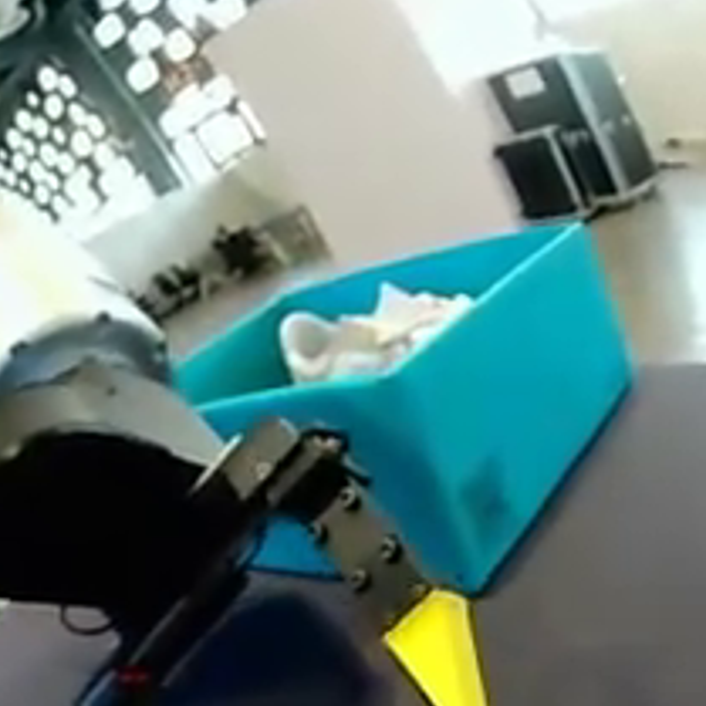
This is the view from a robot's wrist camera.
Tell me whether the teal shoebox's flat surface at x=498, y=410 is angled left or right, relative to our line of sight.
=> right
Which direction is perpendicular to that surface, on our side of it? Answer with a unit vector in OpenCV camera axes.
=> [0.71, -0.15, -0.68]
